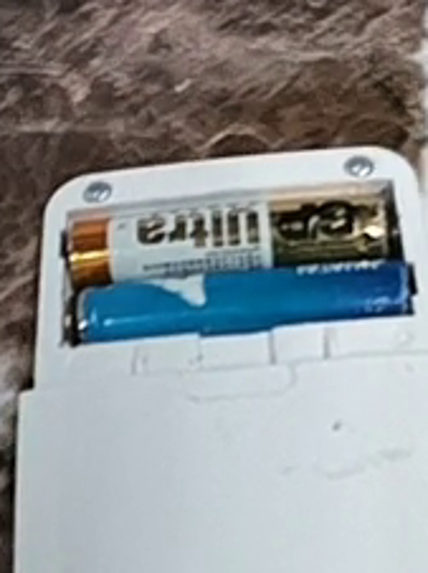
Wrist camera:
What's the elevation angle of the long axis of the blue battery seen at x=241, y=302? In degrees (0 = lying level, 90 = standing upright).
1°

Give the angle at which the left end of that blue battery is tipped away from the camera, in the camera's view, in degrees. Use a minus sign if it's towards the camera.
3

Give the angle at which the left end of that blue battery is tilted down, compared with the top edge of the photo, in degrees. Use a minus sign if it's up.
5

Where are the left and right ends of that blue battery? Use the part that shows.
x=72, y=319 and x=409, y=289

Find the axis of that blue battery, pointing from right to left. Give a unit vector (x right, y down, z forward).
x=-0.99, y=0.09, z=0.07

